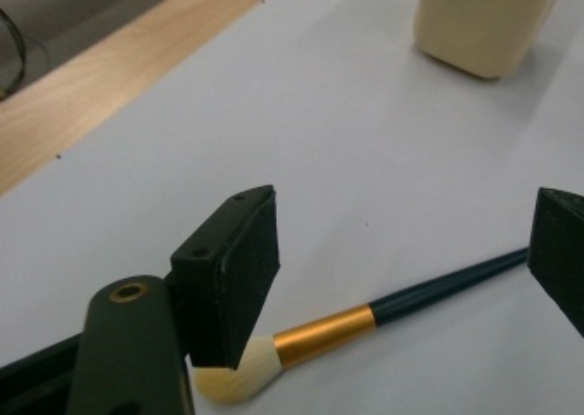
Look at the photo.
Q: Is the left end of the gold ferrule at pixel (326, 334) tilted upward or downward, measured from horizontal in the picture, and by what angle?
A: 22° down
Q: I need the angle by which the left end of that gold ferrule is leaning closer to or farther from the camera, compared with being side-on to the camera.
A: 3° closer
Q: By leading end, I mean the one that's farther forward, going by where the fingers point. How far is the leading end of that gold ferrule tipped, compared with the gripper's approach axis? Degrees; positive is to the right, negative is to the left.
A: 70
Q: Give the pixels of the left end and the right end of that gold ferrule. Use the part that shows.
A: (277, 353) and (373, 316)
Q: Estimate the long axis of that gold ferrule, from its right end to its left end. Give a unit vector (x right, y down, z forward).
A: x=-0.95, y=0.29, z=-0.07
